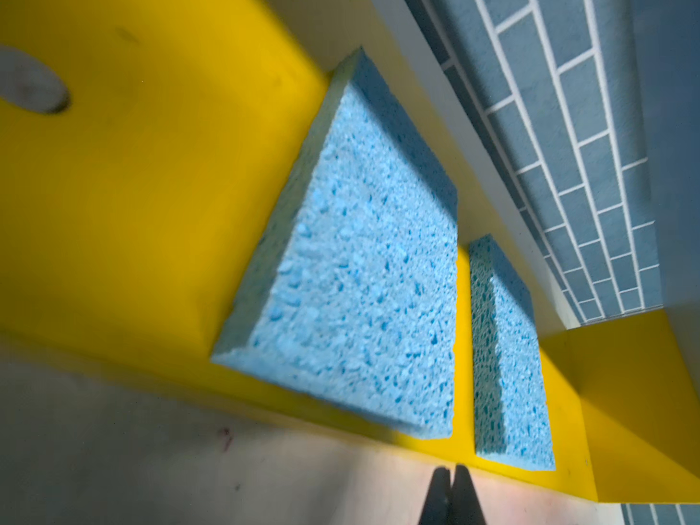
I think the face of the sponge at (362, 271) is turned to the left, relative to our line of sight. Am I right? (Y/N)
N
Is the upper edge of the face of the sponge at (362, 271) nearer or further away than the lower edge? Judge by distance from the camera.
Further away
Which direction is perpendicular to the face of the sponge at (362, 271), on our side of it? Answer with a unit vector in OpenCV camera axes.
[0.67, -0.31, -0.67]
